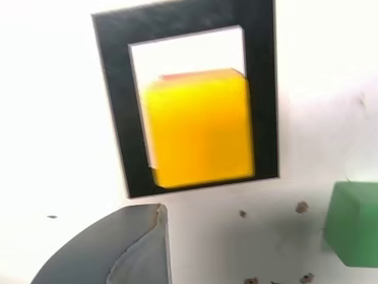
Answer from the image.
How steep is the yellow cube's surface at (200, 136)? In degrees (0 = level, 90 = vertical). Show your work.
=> Normal (right, down, forward): x=0.04, y=0.22, z=-0.98
Up: x=0.05, y=0.21, z=-0.98
Result: 1 degree
